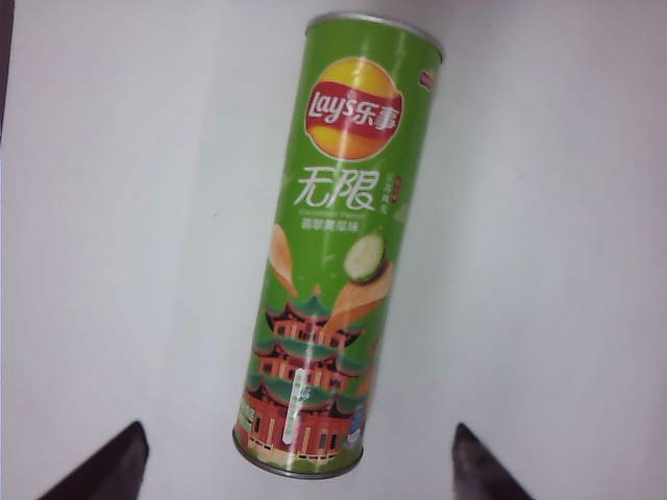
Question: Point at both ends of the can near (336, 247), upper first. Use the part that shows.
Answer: (380, 16) and (292, 477)

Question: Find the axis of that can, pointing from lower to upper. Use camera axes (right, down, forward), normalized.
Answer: [0.19, -0.98, -0.08]

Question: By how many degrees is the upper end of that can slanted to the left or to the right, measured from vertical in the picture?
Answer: right by 11°

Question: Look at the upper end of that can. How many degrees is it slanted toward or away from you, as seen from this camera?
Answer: toward by 5°

